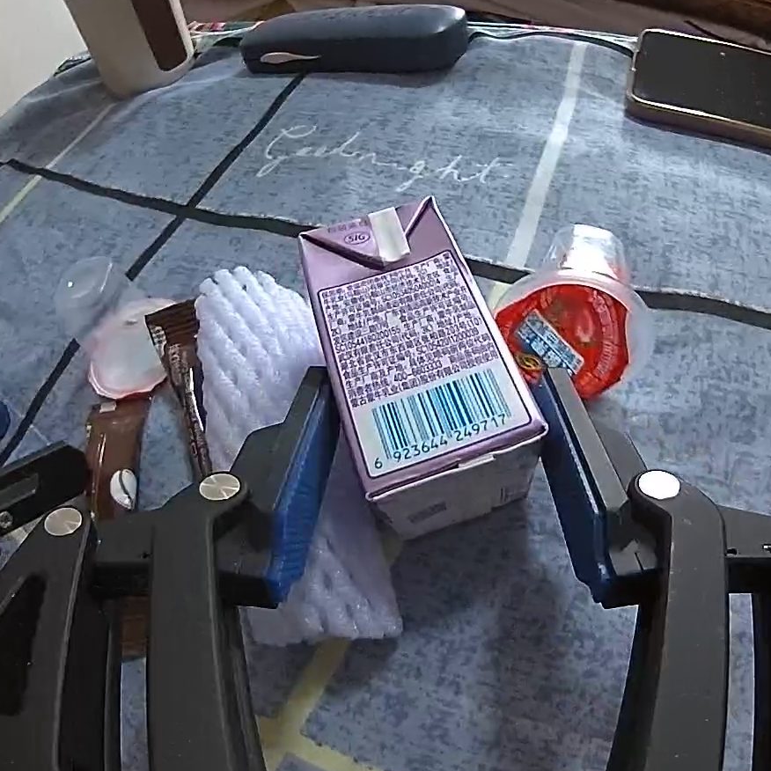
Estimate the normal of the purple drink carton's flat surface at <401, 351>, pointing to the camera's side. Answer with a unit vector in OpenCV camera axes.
(-0.17, -0.48, -0.86)

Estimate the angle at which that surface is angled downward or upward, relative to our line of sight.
up by 32 degrees

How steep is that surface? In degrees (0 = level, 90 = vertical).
3 degrees

